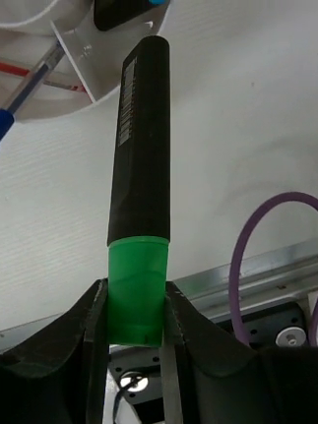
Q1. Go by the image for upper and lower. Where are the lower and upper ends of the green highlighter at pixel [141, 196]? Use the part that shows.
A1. [134, 345] and [148, 36]

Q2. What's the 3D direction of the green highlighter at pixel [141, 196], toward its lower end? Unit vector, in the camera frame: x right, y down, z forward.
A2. [-0.03, 0.94, -0.35]

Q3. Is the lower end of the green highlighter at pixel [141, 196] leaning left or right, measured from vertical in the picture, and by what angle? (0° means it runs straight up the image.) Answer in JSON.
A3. {"direction": "left", "degrees": 3}

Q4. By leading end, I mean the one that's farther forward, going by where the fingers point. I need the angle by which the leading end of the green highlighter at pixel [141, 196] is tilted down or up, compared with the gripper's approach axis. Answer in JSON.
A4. {"direction": "up", "degrees": 24}

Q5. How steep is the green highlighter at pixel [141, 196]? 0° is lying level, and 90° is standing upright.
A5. 43°.

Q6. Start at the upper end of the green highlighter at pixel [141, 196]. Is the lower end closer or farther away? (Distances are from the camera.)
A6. Closer.

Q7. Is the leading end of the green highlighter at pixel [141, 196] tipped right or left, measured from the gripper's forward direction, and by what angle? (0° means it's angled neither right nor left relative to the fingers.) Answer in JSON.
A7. {"direction": "right", "degrees": 3}

